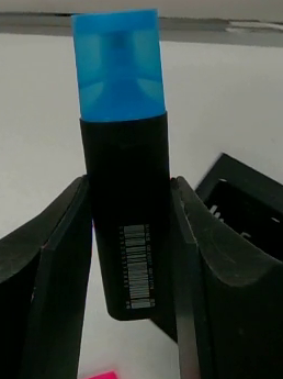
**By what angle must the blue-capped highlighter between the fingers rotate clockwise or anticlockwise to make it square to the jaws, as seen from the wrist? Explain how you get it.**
Ends: upper <118, 11>; lower <137, 319>
Axis, lower to upper (right, down, forward): [-0.05, -0.92, -0.38]
Fingers: [0.00, -0.85, 0.53]
Result: Turn it clockwise by 2°

